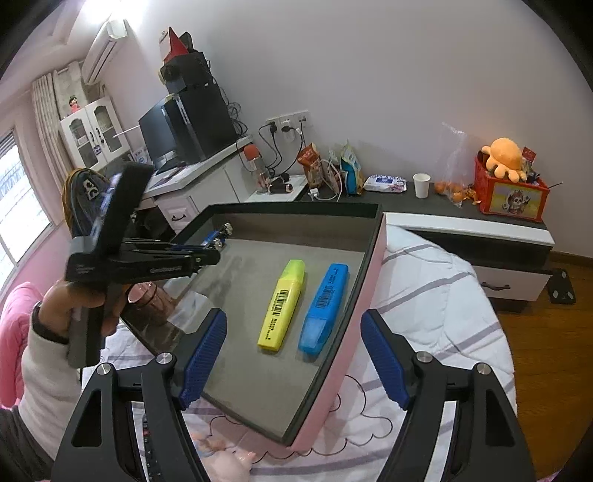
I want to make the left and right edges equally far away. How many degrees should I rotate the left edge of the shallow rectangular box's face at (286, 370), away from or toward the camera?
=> Turn it 19° toward the camera
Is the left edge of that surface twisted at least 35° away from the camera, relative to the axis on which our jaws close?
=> Nope
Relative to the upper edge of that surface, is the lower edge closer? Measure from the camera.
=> Yep
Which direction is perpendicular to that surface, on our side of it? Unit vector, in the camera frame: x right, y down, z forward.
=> [-0.27, -0.76, -0.59]
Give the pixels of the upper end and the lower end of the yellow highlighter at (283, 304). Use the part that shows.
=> (299, 259) and (266, 349)
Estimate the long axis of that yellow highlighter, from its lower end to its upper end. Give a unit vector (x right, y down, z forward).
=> [0.28, -0.71, 0.65]
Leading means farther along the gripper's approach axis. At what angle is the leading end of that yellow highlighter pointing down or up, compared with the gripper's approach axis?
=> 36° up
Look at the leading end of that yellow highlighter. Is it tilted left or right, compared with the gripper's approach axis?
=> Right
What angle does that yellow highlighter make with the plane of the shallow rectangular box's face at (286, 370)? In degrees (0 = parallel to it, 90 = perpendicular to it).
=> 5°
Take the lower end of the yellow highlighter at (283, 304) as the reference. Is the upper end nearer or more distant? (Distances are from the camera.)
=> More distant
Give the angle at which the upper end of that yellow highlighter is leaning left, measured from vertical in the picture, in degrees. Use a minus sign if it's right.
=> -20
